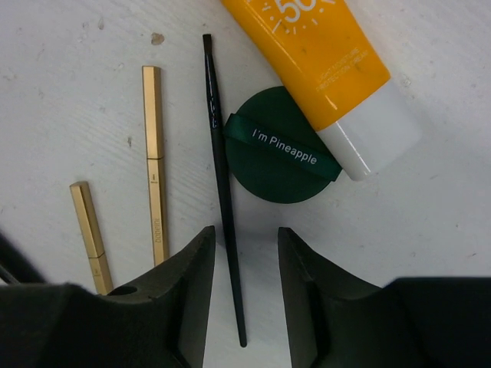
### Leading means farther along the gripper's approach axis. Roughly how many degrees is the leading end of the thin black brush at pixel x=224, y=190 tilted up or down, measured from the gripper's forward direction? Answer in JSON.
{"direction": "up", "degrees": 61}

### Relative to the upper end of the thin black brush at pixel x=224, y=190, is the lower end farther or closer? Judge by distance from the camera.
farther

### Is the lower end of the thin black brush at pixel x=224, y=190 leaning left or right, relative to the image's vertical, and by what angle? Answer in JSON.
{"direction": "right", "degrees": 7}

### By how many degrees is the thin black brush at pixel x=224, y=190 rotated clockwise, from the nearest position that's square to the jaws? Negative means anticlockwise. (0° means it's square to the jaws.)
-5

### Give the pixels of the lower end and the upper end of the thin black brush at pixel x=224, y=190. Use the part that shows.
x=243, y=347 and x=205, y=34

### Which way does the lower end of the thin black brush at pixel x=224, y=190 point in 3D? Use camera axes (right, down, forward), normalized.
[0.09, 0.94, 0.32]

